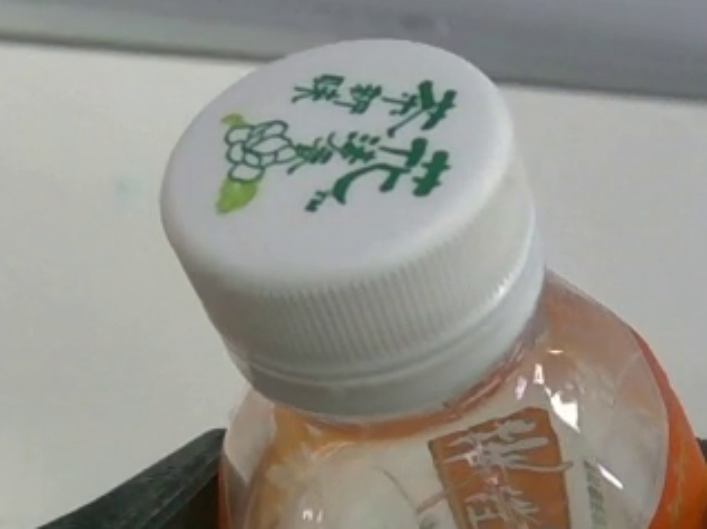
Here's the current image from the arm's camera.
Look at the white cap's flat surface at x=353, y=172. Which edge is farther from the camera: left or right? left
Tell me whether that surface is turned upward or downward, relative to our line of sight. up
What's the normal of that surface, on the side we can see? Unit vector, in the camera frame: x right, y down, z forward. x=-0.24, y=-0.60, z=-0.76
